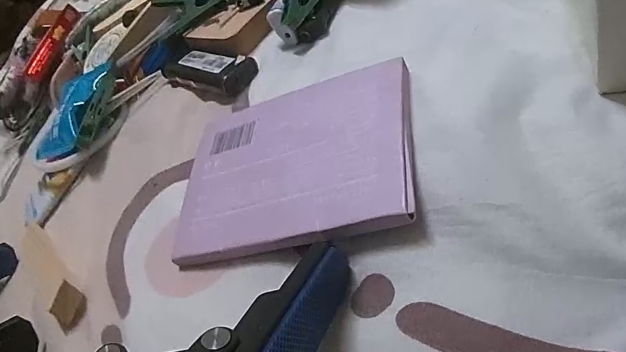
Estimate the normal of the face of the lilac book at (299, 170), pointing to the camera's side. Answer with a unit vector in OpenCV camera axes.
x=-0.50, y=-0.53, z=-0.68

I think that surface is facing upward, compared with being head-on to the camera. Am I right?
Yes

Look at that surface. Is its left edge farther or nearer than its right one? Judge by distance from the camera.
Farther

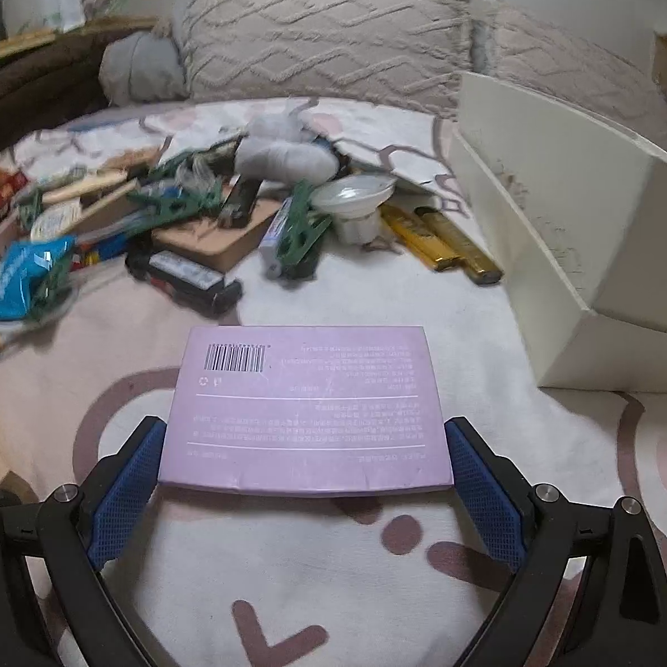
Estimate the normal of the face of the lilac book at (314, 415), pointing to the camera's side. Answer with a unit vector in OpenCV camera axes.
x=0.03, y=-0.60, z=-0.80

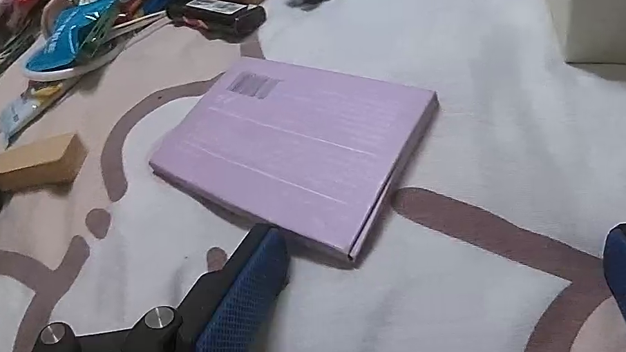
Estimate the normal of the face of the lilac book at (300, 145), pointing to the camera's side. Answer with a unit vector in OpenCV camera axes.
x=-0.29, y=-0.61, z=-0.74

